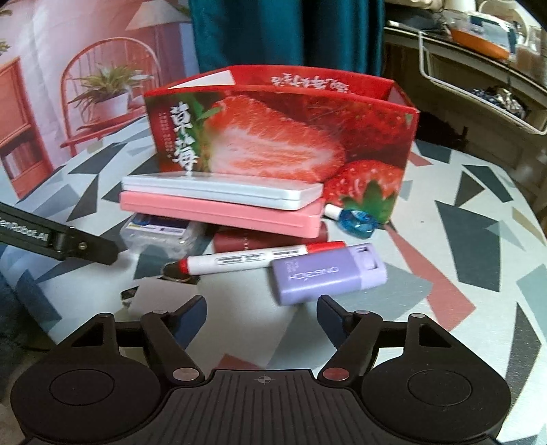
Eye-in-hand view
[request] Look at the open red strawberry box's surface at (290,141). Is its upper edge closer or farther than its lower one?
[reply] Closer
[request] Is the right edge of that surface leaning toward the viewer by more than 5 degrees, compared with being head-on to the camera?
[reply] Yes
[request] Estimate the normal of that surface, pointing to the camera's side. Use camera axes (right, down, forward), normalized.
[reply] (-0.35, 0.60, -0.72)
